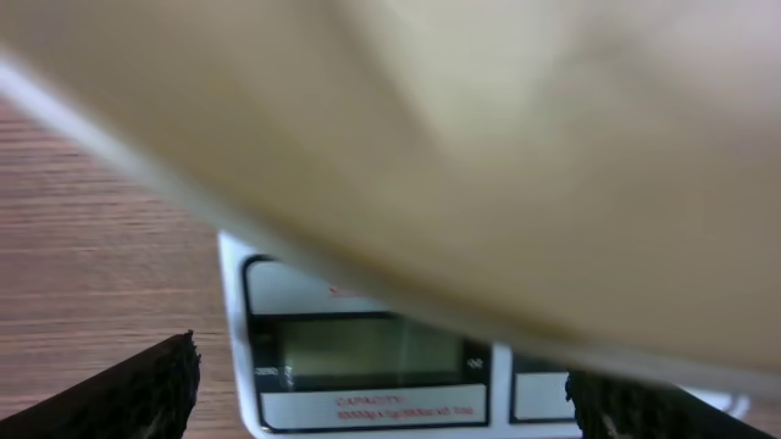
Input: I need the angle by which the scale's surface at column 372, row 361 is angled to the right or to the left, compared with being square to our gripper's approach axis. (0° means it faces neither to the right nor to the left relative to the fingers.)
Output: to the right by 2°
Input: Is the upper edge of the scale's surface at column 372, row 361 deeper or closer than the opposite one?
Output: closer
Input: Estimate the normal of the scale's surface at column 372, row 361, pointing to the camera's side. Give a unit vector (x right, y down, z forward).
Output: (0.02, 0.21, -0.98)
